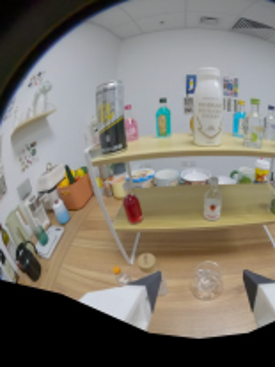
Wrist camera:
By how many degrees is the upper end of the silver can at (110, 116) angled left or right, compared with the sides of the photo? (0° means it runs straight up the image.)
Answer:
3° left
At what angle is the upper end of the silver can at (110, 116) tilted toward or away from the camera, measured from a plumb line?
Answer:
0°
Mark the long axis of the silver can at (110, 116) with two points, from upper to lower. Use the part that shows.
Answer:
(110, 82) and (114, 151)
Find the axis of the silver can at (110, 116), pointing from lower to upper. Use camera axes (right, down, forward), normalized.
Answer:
x=-0.18, y=-0.89, z=-0.42
